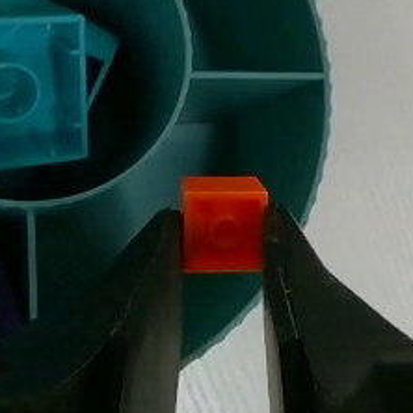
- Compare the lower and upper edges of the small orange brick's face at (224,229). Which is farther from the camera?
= lower
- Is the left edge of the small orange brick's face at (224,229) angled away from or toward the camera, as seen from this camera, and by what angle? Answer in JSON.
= {"direction": "toward", "degrees": 5}
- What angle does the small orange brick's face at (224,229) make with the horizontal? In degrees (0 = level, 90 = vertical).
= 19 degrees
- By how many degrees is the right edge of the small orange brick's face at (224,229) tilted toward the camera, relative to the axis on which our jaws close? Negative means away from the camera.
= -7
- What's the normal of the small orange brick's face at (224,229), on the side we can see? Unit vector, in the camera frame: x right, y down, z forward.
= (0.06, 0.18, -0.98)
